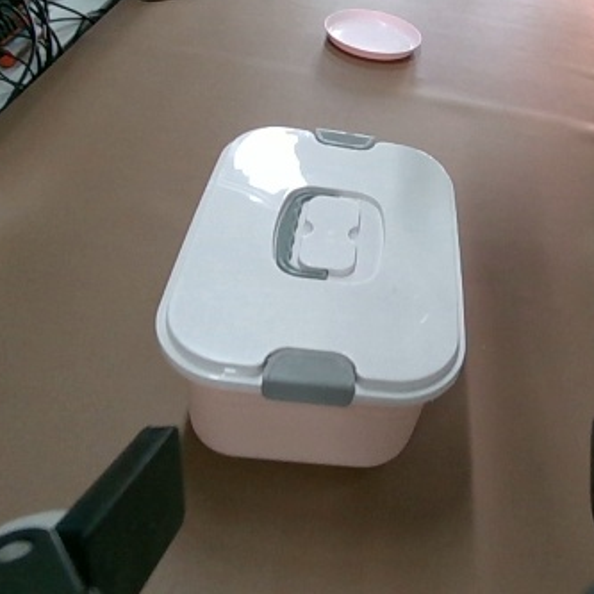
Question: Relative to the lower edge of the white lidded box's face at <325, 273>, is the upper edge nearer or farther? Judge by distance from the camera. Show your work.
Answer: Normal (right, down, forward): (0.08, -0.68, -0.72)
Result: Farther.

